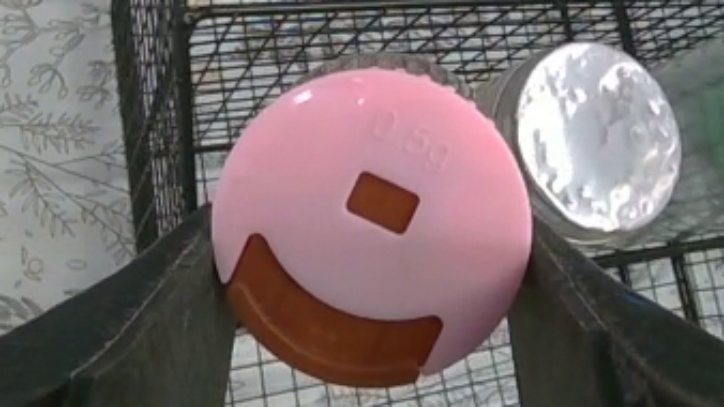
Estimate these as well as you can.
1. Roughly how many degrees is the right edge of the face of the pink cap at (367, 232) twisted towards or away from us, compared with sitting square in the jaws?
away by 2 degrees
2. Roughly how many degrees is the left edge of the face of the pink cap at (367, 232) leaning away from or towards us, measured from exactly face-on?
0 degrees
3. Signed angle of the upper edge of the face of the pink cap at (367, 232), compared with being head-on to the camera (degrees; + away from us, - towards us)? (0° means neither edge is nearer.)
-9
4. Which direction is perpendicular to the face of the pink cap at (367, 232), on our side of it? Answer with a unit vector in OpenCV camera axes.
(0.00, 0.13, -0.99)
